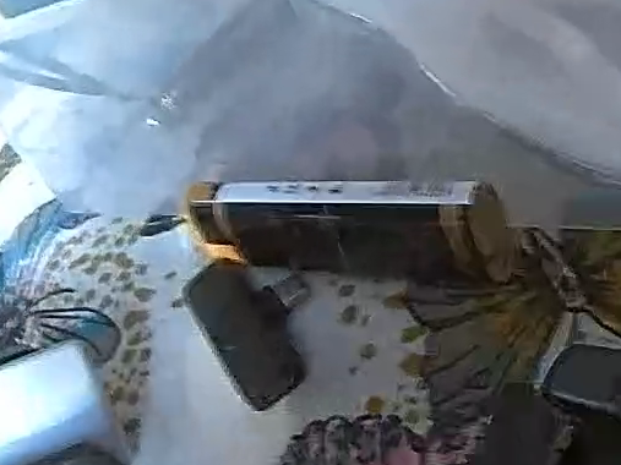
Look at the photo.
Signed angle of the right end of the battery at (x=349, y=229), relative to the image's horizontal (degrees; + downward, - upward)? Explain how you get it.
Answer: Ends: right (x=515, y=237); left (x=184, y=221)
Result: 3
